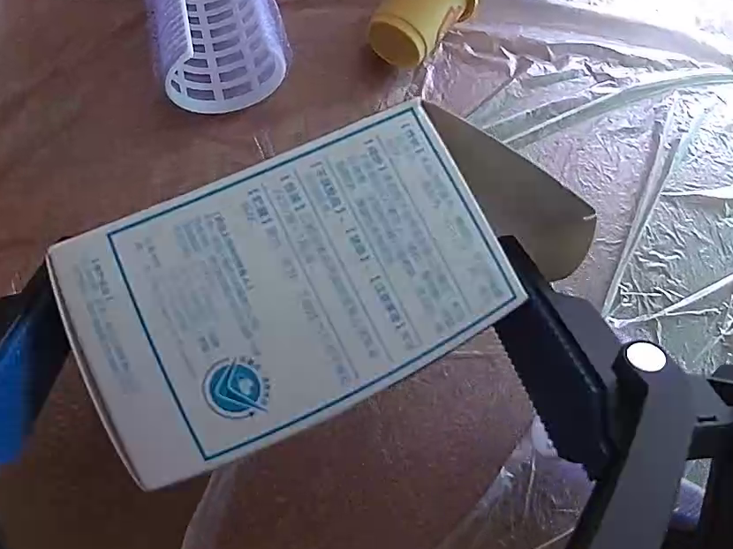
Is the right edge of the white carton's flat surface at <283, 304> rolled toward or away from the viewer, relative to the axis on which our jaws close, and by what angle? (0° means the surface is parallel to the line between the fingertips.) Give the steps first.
Normal (right, down, forward): x=0.23, y=-0.15, z=-0.96
Line between the fingertips: x=0.99, y=-0.02, z=0.16
Result: 4° away.
